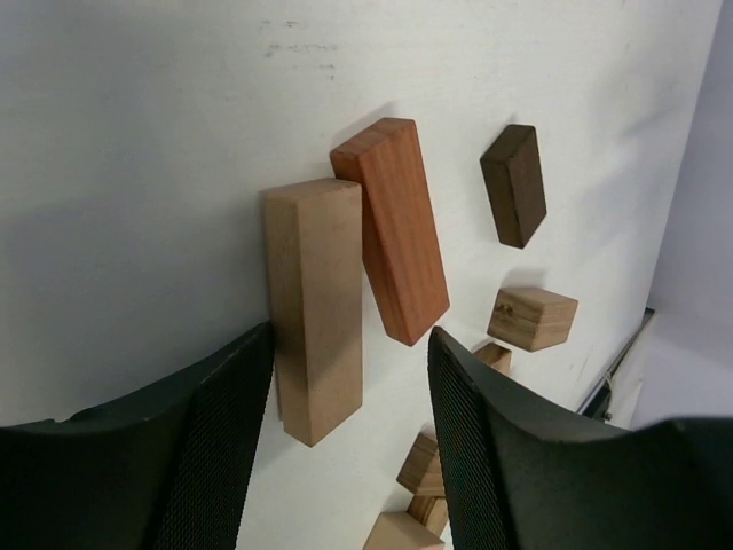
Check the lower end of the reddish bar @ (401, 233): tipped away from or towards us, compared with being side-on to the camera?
away
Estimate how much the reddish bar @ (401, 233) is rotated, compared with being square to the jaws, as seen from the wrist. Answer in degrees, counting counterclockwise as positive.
12
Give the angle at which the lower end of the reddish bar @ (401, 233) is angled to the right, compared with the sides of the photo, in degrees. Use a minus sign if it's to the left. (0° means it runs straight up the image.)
10
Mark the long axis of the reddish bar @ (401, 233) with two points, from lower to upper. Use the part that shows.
(421, 344) and (379, 119)
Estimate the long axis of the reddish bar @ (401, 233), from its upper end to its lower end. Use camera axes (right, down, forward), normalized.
x=0.20, y=0.80, z=0.56
